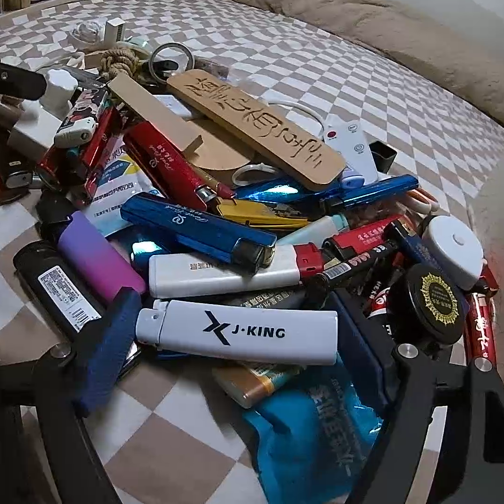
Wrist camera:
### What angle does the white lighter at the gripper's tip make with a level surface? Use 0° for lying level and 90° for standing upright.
18 degrees

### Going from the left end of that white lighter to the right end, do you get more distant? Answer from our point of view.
No

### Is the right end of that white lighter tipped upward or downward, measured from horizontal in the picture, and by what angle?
6 degrees down

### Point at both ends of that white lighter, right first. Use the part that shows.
(x=337, y=339) and (x=136, y=320)

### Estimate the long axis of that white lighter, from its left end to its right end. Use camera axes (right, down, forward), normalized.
(0.99, 0.05, -0.11)

